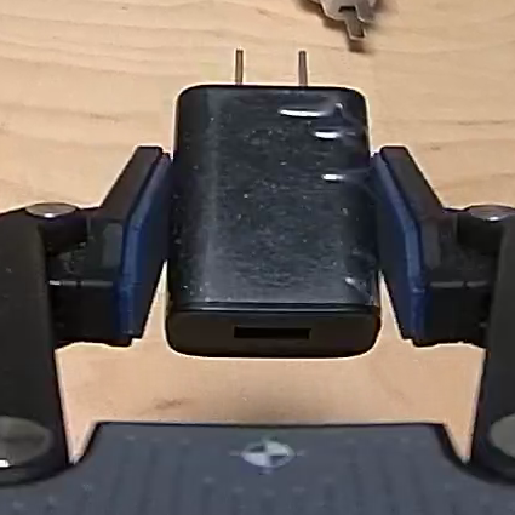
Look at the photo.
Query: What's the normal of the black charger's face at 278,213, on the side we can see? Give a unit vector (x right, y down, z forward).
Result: x=0.00, y=-0.49, z=-0.87
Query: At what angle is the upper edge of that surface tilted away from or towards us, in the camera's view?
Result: Away from us by 32°
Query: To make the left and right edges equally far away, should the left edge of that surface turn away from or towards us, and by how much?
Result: Turn it away from us by 1°
